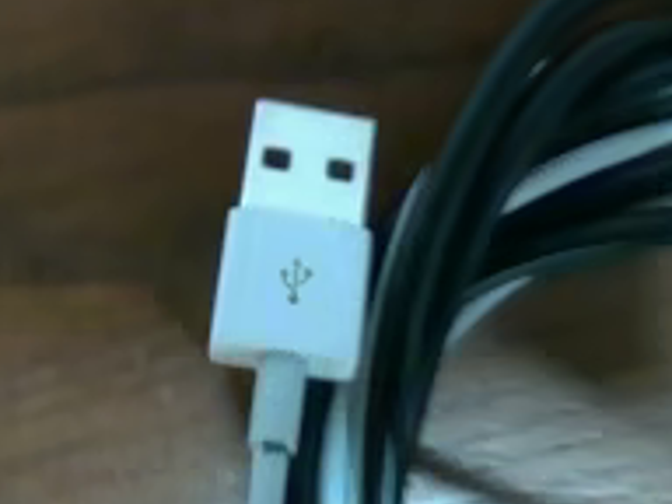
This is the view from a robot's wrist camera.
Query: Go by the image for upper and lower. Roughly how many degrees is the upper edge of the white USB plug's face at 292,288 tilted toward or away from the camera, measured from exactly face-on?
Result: 13° away from the camera.
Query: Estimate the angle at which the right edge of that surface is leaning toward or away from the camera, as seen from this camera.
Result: 3° away from the camera.
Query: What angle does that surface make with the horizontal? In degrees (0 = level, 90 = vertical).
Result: 20°.
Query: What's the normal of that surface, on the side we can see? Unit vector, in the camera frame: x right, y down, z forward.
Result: x=0.09, y=-0.25, z=-0.96
